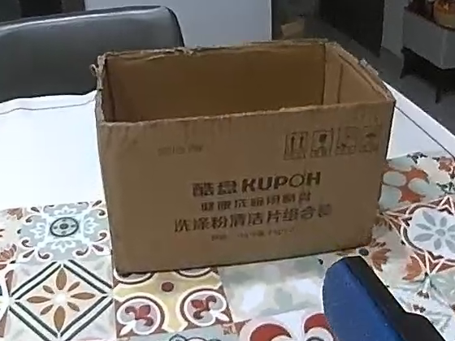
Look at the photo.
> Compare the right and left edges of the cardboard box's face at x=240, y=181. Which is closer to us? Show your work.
Normal (right, down, forward): (0.18, 0.56, -0.81)
Result: The left edge.
